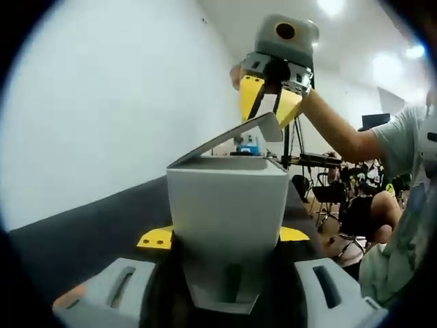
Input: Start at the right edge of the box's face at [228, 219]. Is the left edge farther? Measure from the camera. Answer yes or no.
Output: yes
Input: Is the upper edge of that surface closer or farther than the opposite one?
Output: closer
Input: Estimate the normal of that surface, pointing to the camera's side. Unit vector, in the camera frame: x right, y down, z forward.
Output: (-0.19, 0.16, -0.97)
